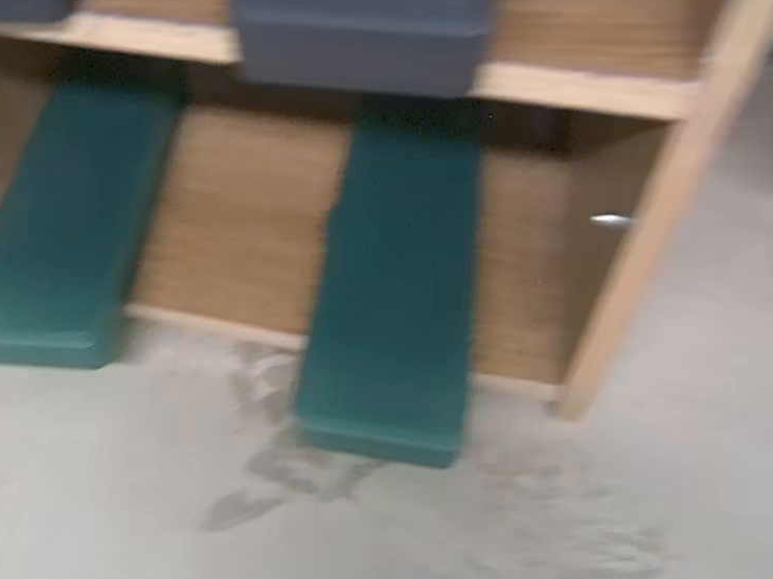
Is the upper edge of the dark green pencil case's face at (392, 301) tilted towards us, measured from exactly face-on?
No.

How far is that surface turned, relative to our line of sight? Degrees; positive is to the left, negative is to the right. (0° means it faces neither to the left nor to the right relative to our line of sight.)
-4

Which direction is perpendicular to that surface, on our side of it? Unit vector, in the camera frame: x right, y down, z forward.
(0.05, -0.62, -0.78)

